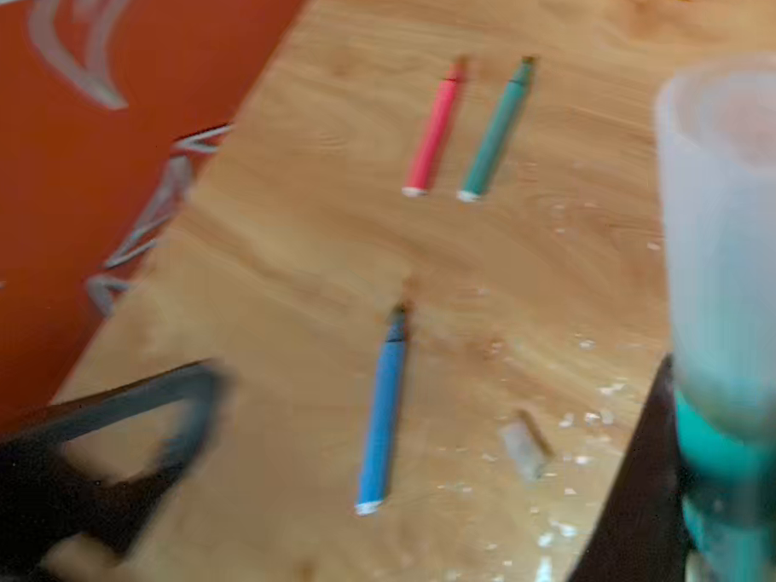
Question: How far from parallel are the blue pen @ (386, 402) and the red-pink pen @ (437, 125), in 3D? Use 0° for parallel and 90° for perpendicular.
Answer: 15°

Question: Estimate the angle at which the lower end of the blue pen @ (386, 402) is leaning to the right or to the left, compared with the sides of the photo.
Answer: 9° to the left

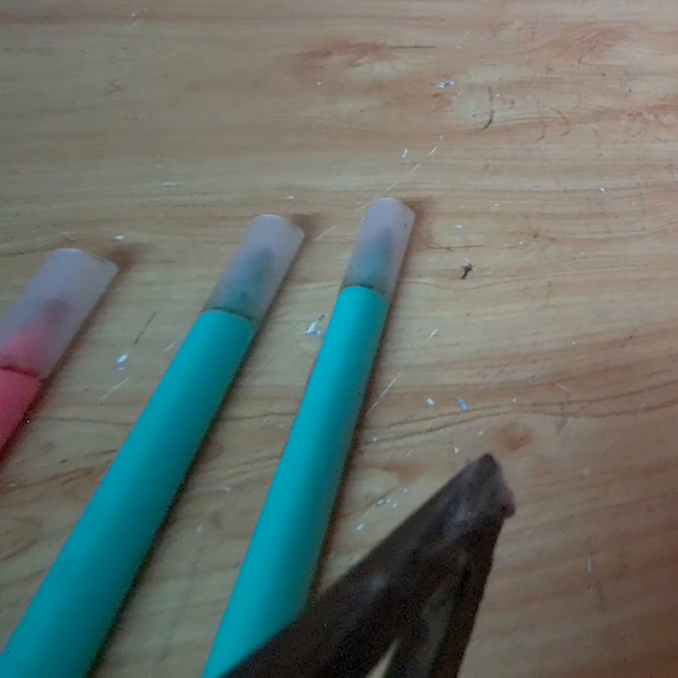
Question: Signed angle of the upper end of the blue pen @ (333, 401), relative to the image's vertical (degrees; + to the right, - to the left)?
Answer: 18

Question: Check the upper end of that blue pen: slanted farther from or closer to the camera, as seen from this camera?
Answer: farther from the camera

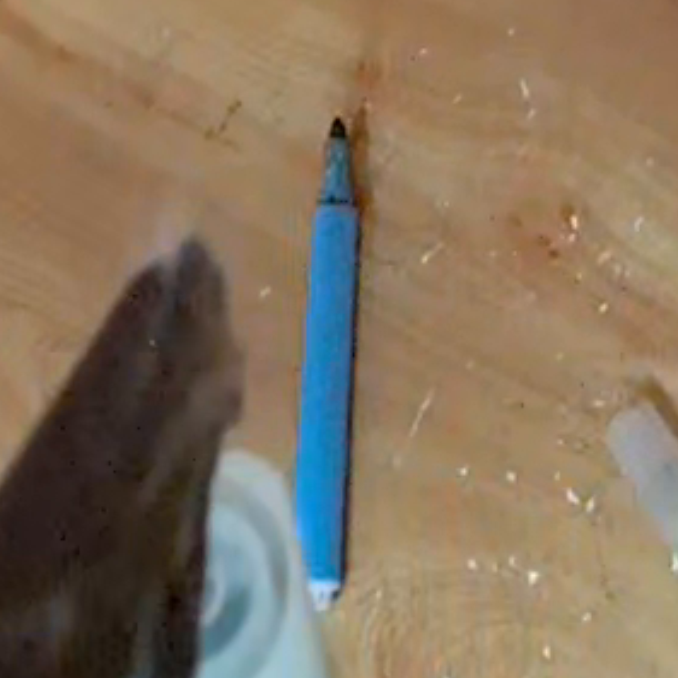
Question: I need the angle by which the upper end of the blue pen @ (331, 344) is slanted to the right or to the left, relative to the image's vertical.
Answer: 3° to the right

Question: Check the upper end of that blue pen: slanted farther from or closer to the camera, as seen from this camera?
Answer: farther from the camera

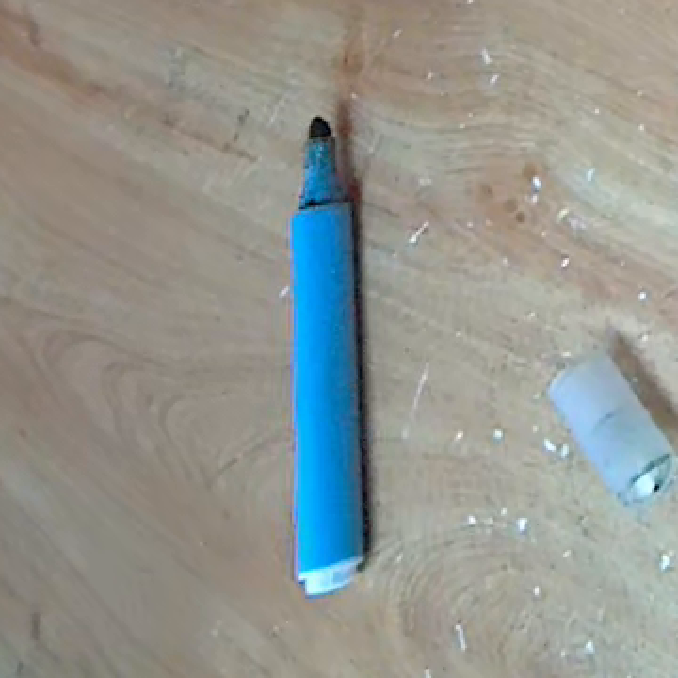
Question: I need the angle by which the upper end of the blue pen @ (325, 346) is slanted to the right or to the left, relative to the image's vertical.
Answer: 1° to the left

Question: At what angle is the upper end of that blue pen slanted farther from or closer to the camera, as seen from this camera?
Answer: 5° farther from the camera

